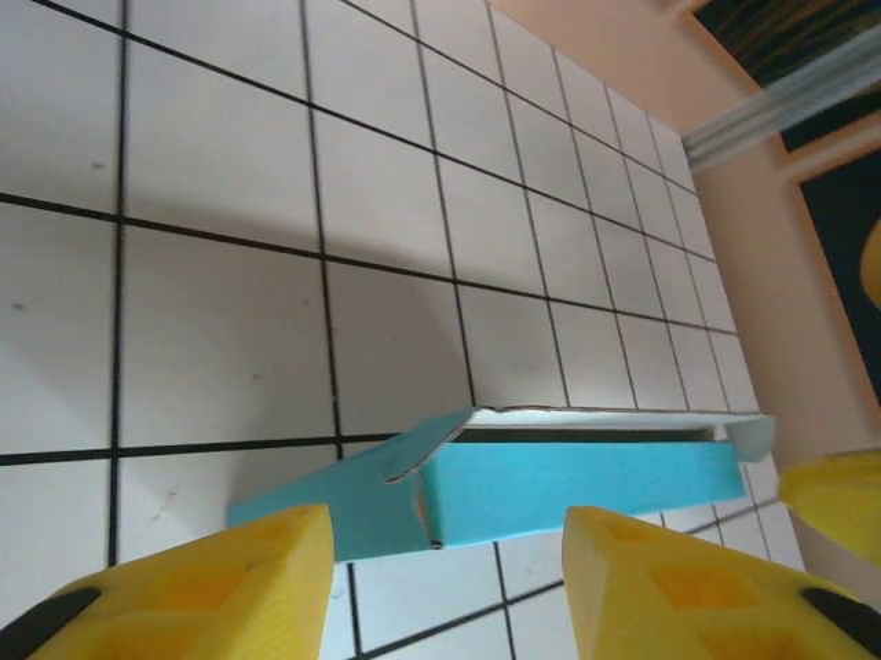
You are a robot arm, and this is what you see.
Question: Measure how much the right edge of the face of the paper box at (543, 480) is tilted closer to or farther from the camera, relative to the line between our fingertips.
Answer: 38 degrees farther from the camera

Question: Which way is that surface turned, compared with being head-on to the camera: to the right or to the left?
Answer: to the right

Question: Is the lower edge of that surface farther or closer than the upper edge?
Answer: closer

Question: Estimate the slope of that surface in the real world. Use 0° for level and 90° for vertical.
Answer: 3 degrees

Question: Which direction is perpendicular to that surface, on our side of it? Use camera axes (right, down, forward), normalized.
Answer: (0.61, -0.33, -0.72)

